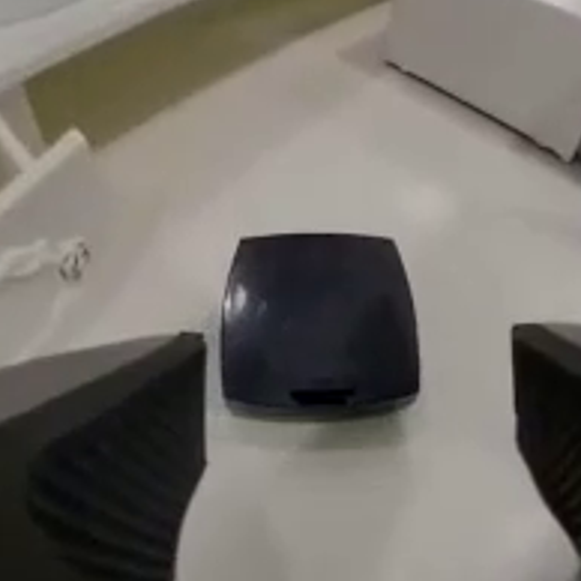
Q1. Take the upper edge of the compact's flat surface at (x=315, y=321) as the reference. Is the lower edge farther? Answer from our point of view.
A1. Nope.

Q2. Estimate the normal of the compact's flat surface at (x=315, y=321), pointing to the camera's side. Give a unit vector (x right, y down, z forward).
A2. x=-0.02, y=-0.49, z=-0.87

